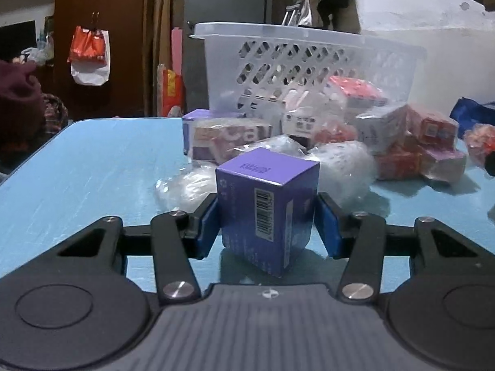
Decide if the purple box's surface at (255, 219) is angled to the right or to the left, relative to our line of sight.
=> Left.
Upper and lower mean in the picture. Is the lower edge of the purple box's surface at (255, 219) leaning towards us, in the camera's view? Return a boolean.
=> False
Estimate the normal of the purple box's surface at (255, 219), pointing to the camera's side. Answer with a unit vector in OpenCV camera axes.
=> x=-0.56, y=0.36, z=-0.75
